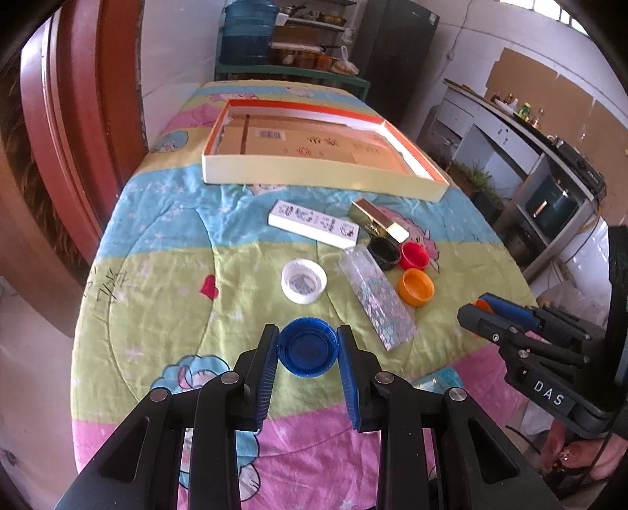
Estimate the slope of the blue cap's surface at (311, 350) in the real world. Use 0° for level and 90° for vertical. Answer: 18 deg
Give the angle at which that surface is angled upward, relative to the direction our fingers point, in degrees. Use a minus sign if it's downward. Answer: 39
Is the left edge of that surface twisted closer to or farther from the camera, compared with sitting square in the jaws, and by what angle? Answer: 2 deg farther
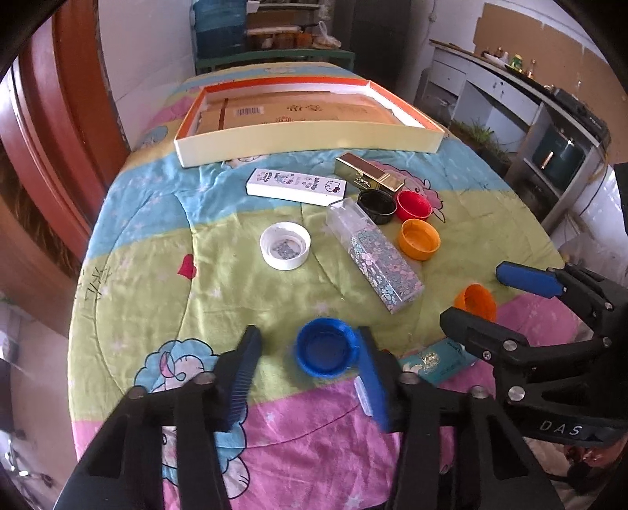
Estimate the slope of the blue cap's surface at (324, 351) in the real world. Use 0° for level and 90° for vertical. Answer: 1 deg
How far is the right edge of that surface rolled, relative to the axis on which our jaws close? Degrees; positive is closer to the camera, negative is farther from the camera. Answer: -2
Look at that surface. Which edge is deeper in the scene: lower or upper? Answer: upper
